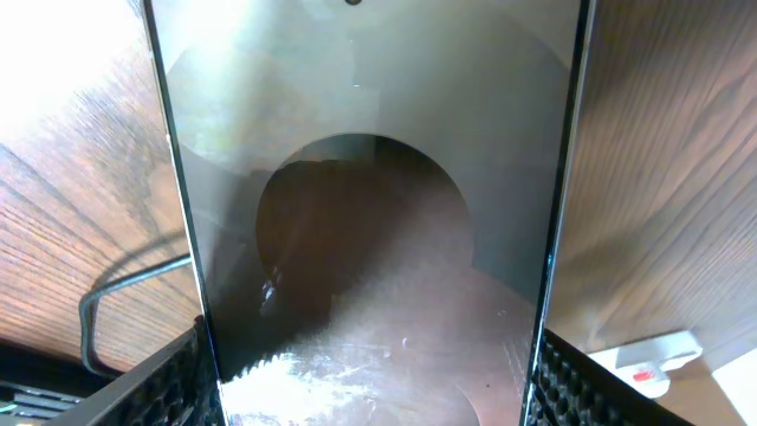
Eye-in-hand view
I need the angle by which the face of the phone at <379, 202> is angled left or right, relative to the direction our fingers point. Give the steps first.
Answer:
Normal (right, down, forward): [-0.05, 0.33, -0.94]
Fingers: [0.01, -0.44, 0.90]
Result: 3° left
